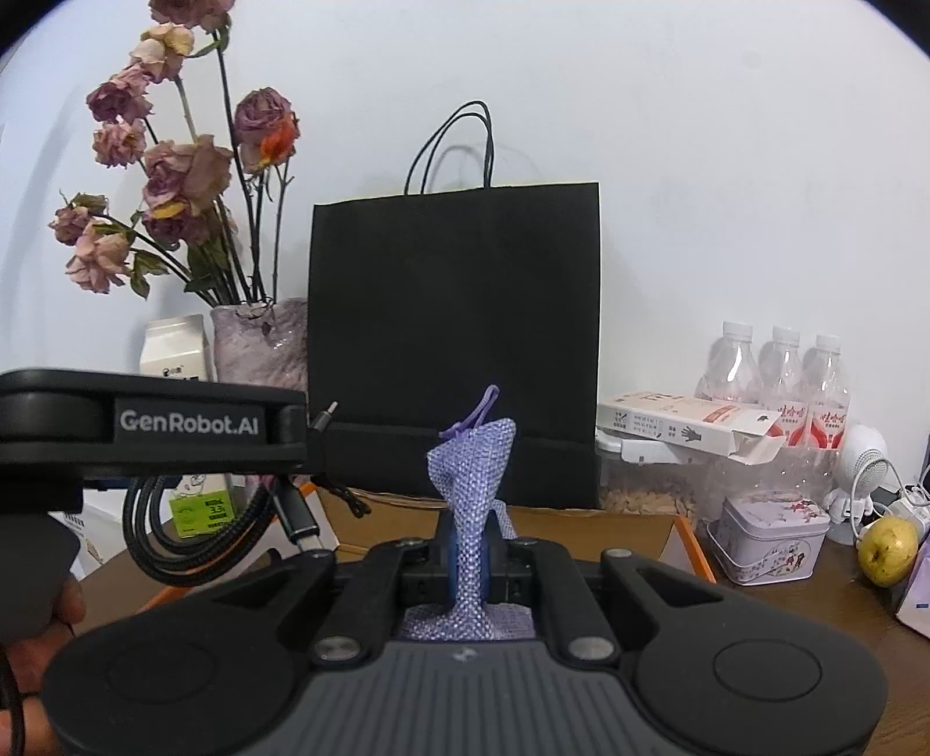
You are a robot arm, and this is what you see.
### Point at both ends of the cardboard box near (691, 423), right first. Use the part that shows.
(783, 442) and (598, 405)

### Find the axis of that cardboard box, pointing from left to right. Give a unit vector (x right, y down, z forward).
x=0.68, y=0.11, z=-0.72

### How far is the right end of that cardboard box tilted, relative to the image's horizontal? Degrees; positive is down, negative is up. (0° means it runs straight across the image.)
11

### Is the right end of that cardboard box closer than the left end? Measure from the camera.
yep

